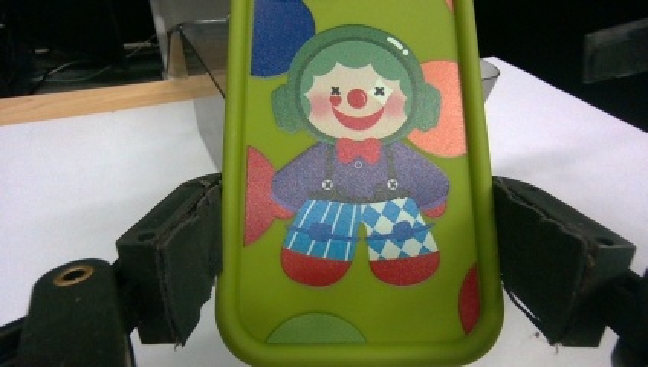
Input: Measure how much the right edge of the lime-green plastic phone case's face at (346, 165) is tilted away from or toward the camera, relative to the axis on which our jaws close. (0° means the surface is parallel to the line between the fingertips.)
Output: 0 deg
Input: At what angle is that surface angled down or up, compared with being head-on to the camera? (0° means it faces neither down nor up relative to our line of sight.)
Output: 12 deg up
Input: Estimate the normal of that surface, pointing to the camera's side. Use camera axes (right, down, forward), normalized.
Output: x=0.00, y=-0.16, z=-0.99
